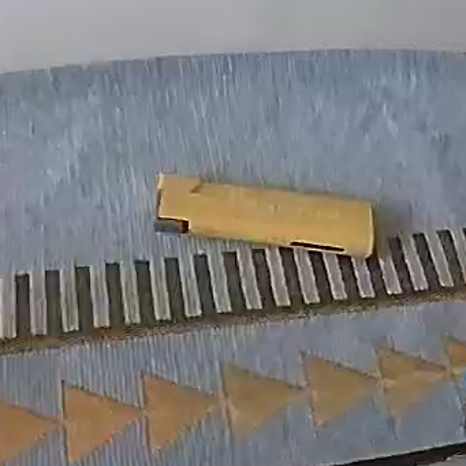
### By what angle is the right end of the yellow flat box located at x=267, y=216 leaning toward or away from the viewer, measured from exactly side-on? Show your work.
Ends: right x=381, y=231; left x=153, y=204
Axis, left to right (right, down, forward): (0.99, 0.11, 0.05)
Result: away by 5 degrees

